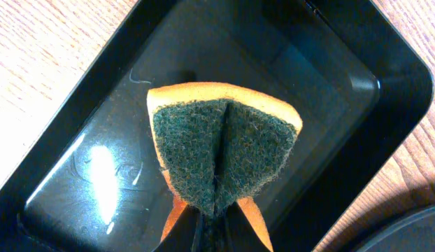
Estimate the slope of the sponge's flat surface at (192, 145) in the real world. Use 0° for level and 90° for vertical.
9°.

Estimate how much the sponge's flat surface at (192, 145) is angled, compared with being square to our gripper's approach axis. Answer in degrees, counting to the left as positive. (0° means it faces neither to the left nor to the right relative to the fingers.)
-4

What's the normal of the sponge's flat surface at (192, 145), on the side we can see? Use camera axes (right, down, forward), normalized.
[0.08, 0.06, -1.00]

